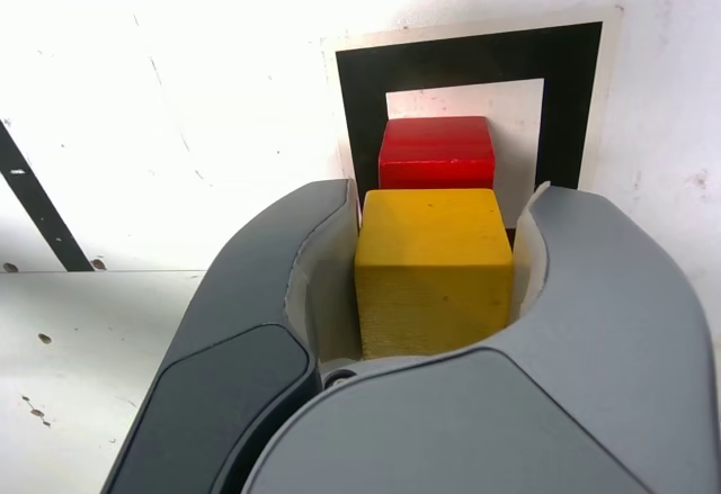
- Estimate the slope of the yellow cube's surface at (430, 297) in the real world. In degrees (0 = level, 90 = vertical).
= 7°
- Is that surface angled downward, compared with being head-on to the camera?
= Yes
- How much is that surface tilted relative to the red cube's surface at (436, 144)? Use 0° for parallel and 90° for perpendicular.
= 82°
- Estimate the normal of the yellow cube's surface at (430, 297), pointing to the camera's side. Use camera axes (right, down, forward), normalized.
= [-0.14, 0.51, -0.85]
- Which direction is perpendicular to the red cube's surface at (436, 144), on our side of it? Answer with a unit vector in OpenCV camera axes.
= [-0.09, -0.78, -0.62]
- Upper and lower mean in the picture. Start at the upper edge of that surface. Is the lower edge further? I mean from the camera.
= No
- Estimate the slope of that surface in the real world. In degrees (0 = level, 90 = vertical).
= 89°
